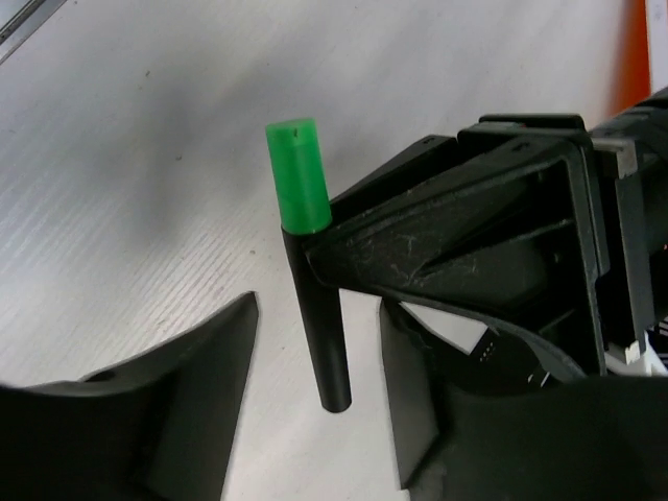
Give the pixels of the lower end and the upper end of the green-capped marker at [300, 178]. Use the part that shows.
[309, 234] and [290, 120]
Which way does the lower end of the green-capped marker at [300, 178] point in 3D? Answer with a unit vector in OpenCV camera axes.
x=0.13, y=0.91, z=0.40
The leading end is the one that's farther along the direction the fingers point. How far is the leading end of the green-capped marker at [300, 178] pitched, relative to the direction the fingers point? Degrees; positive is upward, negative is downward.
64
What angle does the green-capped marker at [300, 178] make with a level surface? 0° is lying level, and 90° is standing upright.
1°
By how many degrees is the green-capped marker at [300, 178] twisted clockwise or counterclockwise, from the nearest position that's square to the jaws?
CCW by 9°
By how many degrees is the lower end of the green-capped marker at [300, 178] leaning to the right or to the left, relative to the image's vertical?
right by 10°
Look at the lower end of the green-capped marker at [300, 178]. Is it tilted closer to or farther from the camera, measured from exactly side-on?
farther
